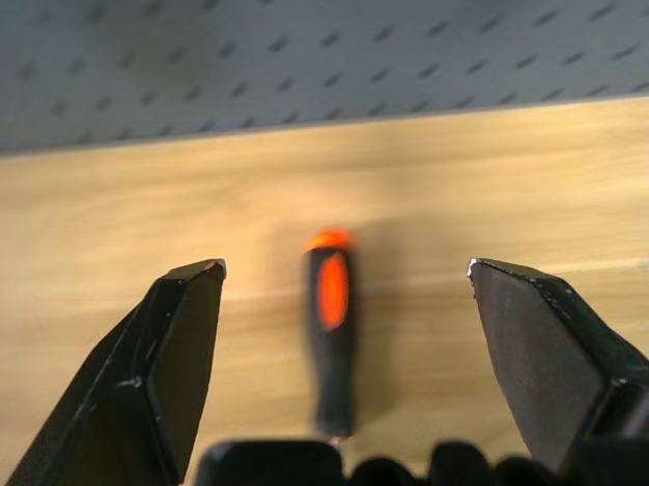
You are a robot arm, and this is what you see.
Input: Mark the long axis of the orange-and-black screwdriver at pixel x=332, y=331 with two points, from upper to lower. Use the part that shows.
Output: x=328, y=229 and x=337, y=443
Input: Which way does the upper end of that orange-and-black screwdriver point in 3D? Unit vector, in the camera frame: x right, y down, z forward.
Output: x=-0.03, y=-0.95, z=0.31
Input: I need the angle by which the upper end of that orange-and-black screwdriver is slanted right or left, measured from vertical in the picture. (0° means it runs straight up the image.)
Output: Left by 2 degrees
